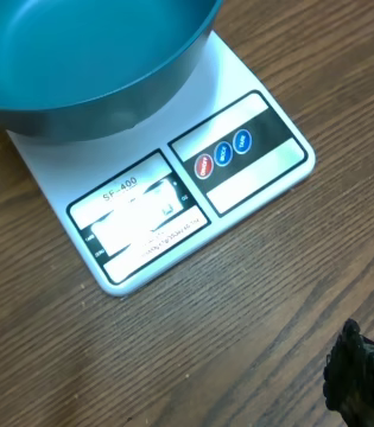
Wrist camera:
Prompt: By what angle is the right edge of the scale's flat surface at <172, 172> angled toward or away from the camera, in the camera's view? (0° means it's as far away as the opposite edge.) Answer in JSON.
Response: {"direction": "away", "degrees": 1}

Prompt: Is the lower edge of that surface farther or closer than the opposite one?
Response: closer

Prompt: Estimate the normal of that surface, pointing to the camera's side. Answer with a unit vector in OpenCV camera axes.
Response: [0.06, -0.23, -0.97]

